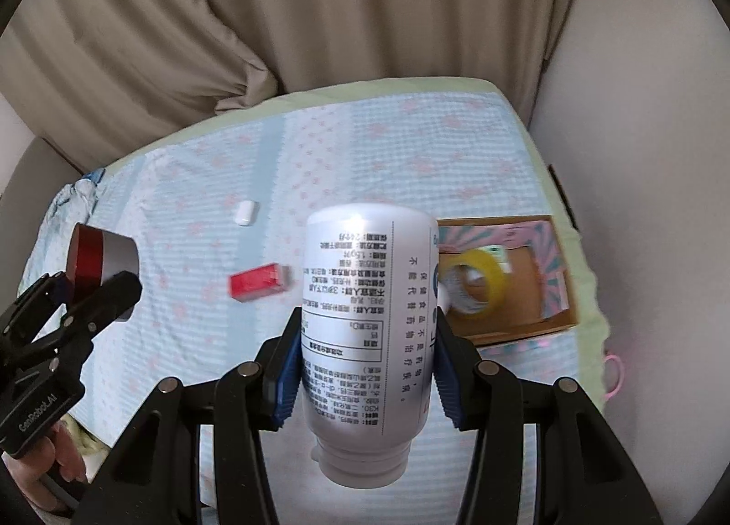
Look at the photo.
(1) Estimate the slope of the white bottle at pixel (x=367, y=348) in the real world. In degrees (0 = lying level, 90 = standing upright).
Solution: 22 degrees
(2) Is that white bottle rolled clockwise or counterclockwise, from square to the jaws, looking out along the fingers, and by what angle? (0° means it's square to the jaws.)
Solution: 2 degrees CW
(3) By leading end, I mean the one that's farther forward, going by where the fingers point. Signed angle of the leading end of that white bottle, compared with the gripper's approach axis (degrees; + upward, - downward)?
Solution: 72
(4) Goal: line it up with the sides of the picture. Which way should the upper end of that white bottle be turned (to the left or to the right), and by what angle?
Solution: turn it 3 degrees left
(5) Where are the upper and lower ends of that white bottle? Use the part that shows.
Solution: (x=373, y=203) and (x=360, y=489)
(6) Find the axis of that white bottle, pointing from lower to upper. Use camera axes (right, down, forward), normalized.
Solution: x=0.04, y=-1.00, z=-0.02
